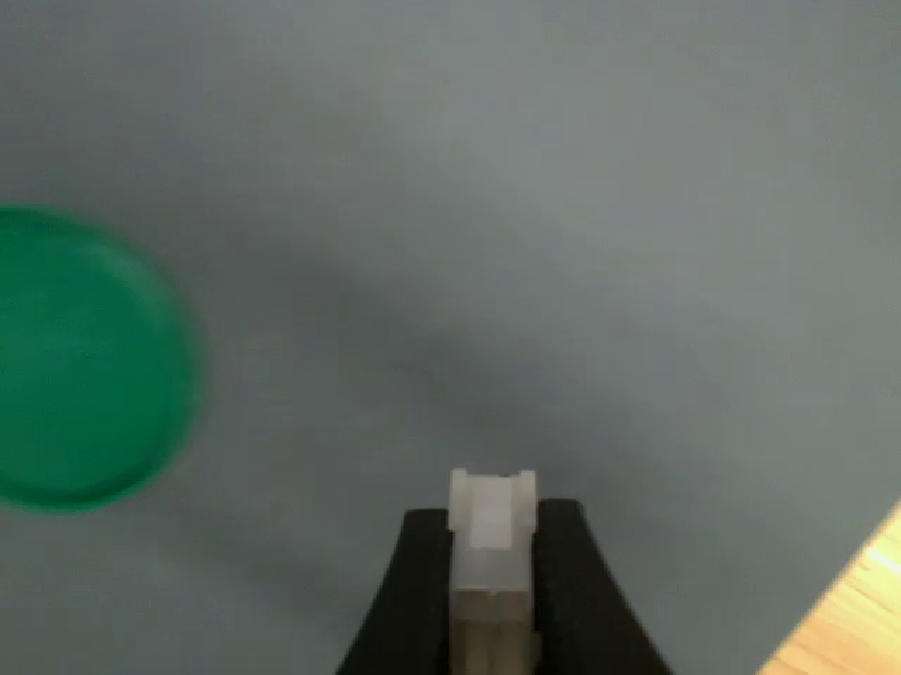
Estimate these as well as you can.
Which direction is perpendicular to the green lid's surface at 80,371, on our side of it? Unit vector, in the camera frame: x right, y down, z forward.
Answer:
(-0.02, 0.25, -0.97)
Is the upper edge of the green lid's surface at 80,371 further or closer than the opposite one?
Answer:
Closer
